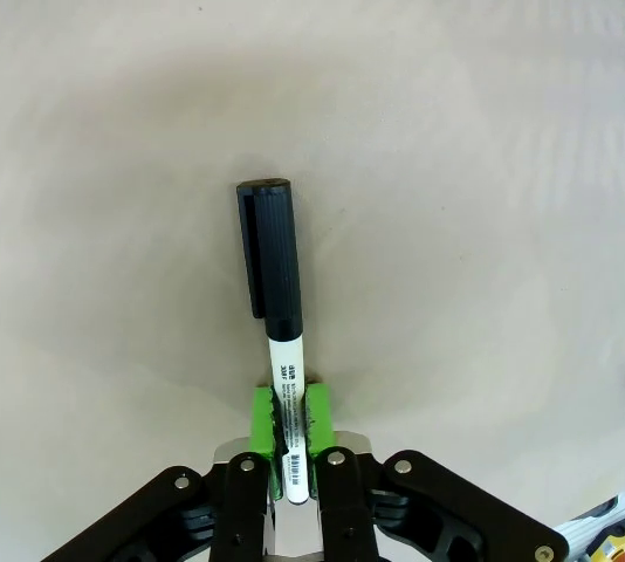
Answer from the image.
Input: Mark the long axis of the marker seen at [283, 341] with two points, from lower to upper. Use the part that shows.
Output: [303, 502] and [262, 179]
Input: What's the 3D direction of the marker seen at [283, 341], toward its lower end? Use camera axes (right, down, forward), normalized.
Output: (0.09, 0.94, 0.32)
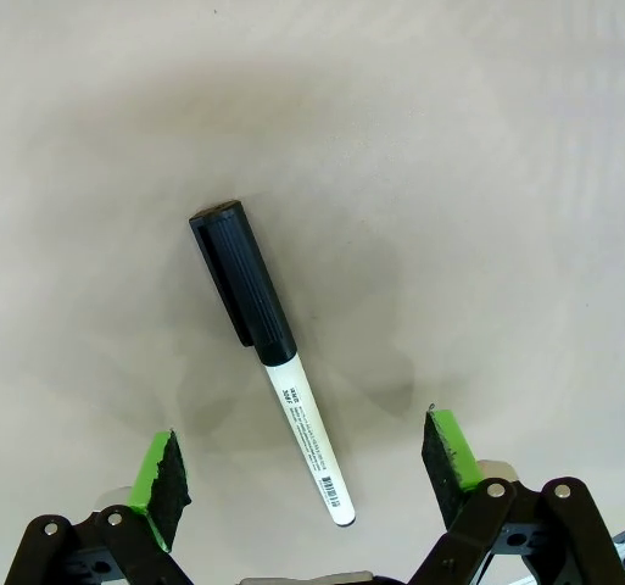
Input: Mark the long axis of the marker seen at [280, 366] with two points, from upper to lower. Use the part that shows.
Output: [213, 206] and [349, 524]
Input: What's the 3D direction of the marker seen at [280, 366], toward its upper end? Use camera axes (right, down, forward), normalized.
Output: (-0.31, -0.86, -0.41)
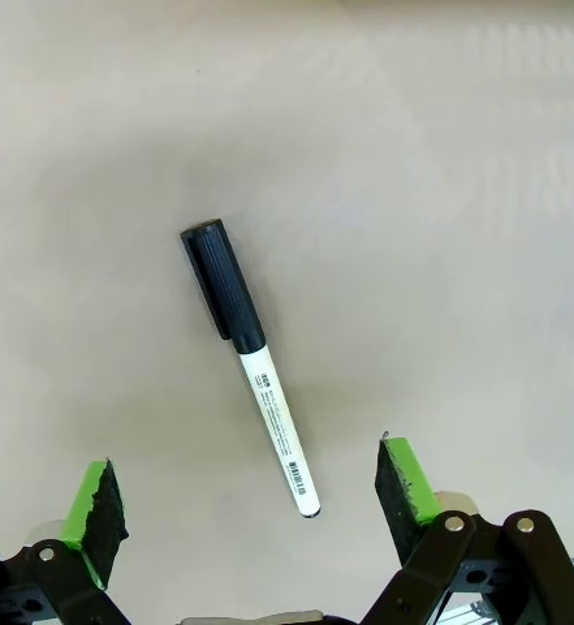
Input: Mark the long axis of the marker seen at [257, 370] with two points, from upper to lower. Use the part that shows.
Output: [198, 225] and [315, 515]
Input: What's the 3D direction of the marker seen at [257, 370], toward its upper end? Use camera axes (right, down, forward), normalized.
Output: (-0.33, -0.88, -0.33)
